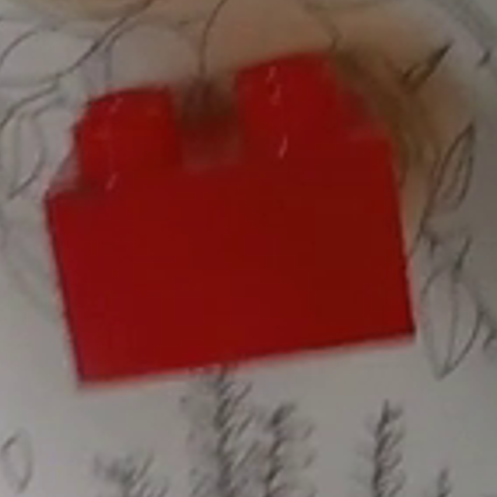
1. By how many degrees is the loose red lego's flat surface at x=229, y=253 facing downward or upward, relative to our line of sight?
13° down
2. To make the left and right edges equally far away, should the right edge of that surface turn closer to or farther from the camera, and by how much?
turn it 1° farther from the camera
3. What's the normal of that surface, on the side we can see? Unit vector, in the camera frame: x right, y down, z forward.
x=0.00, y=0.21, z=-0.98
